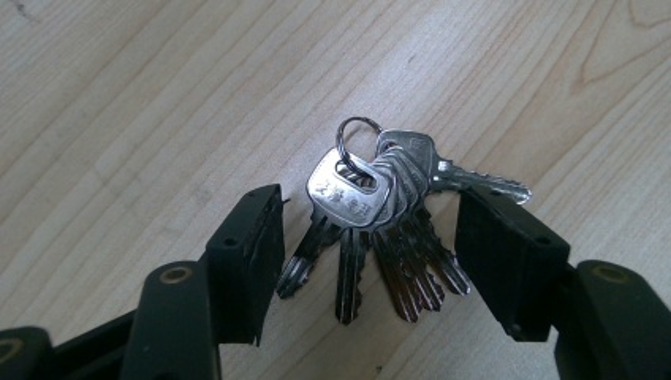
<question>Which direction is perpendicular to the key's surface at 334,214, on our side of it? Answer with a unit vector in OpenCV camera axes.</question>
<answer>(-0.12, -0.14, -0.98)</answer>
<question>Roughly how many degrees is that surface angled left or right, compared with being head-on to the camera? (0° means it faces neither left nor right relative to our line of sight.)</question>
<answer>7 deg left</answer>
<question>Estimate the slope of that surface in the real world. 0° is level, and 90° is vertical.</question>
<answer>5 deg</answer>
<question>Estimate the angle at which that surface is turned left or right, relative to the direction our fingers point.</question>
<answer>7 deg left</answer>
